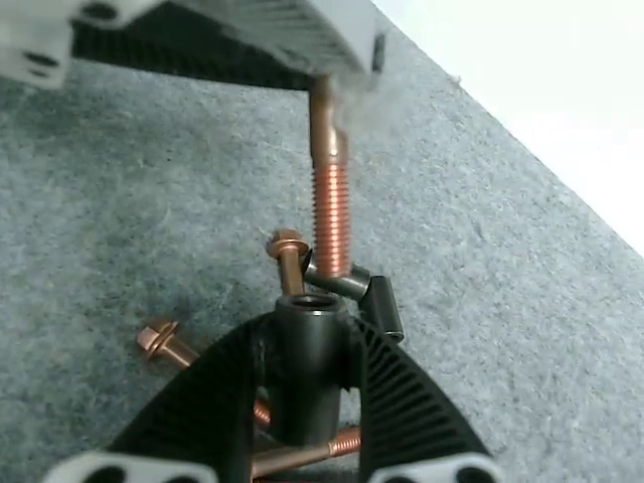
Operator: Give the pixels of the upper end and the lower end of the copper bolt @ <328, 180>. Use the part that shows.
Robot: <320, 78> and <337, 276>
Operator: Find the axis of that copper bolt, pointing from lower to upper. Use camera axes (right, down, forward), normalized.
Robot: [-0.08, -0.99, -0.05]
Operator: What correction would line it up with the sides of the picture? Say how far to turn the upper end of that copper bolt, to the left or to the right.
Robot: Turn it 5 degrees to the right.
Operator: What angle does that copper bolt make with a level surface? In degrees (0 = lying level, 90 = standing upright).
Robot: 35 degrees.
